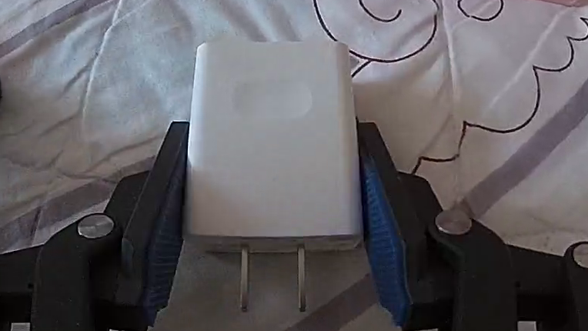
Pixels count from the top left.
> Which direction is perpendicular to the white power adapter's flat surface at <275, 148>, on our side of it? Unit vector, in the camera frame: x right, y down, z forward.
x=0.00, y=-0.33, z=-0.94
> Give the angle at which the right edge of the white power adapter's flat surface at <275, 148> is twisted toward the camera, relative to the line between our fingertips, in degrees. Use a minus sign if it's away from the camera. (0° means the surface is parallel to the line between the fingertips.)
3
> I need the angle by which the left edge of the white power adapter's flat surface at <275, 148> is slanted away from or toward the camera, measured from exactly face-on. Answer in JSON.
{"direction": "away", "degrees": 2}
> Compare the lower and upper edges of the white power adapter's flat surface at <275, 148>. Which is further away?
the upper edge
